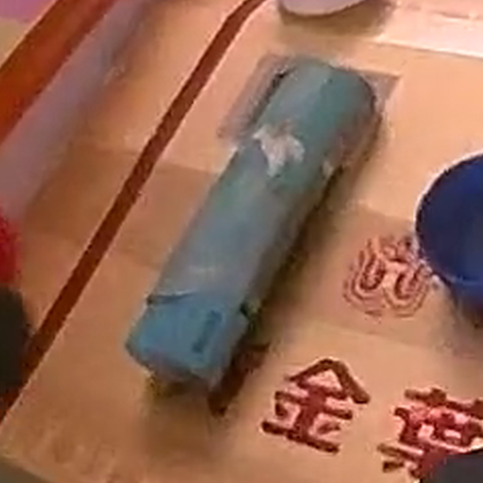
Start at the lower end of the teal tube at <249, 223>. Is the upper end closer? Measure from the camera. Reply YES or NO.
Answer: NO
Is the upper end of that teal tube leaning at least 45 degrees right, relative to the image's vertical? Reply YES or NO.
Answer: NO
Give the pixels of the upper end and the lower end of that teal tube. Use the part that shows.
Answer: <344, 63> and <158, 385>
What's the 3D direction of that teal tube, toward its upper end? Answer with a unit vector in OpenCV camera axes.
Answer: [0.48, -0.81, 0.35]
